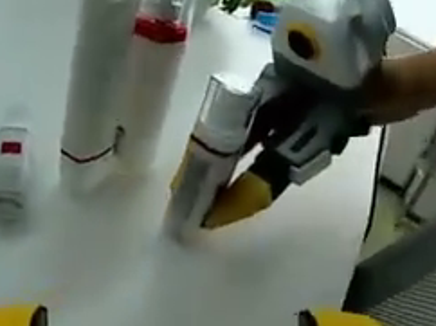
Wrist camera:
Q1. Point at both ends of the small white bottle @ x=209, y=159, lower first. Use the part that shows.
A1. x=176, y=237 and x=240, y=79

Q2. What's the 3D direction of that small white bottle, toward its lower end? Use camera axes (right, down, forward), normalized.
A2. (-0.34, 0.80, 0.49)

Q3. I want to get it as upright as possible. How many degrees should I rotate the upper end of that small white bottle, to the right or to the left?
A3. Turn it left by 1°

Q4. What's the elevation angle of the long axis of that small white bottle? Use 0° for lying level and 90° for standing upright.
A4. 89°

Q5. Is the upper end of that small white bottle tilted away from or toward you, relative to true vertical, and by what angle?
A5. 0°

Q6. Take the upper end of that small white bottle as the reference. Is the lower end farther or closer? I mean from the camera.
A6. Farther

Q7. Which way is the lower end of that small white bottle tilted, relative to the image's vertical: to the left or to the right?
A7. Left

